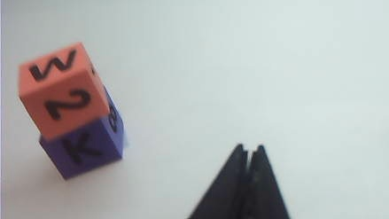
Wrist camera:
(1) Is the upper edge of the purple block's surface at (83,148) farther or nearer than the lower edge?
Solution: Nearer
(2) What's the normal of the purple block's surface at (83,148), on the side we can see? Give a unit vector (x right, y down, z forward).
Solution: x=0.23, y=0.60, z=-0.77
